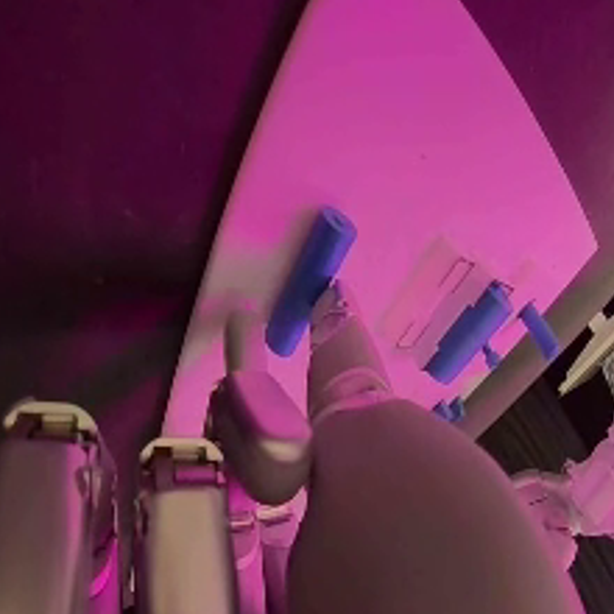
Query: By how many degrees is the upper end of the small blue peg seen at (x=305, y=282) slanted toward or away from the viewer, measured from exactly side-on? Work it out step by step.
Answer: Ends: upper (x=339, y=213); lower (x=272, y=350)
Axis, lower to upper (right, down, forward): [0.46, -0.73, -0.51]
Result: Toward by 29°
